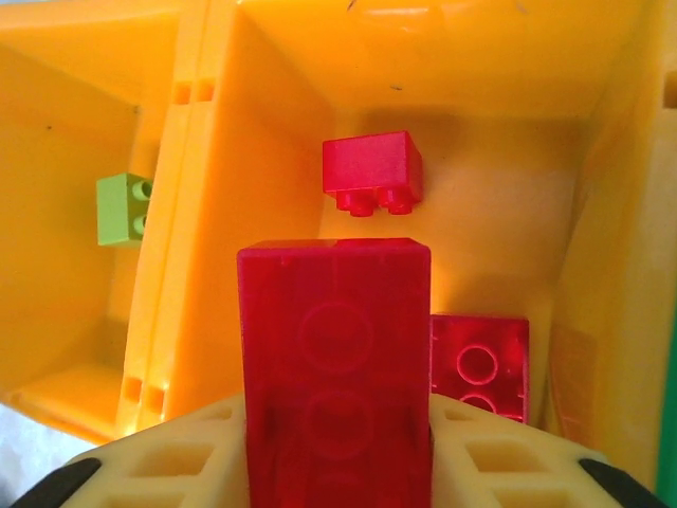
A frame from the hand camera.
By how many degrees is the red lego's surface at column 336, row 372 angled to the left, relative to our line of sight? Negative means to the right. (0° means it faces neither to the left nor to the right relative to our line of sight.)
3
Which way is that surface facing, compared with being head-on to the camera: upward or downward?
down
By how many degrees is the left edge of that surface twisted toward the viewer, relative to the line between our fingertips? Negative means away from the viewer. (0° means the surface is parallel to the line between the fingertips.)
-3
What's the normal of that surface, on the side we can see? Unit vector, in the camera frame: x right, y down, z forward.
(-0.04, 0.13, -0.99)
